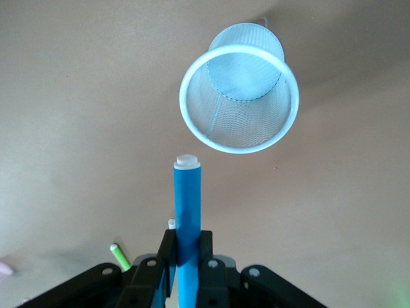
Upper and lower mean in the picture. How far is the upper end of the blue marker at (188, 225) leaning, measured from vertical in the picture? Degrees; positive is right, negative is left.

1

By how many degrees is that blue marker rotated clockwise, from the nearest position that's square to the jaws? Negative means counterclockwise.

2

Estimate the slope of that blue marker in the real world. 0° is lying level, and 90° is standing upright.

27°.

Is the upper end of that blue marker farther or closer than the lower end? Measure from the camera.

Closer.

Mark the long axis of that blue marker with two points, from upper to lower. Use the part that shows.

(189, 154) and (187, 307)

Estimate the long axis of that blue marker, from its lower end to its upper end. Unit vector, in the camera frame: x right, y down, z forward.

[0.02, -0.98, -0.20]

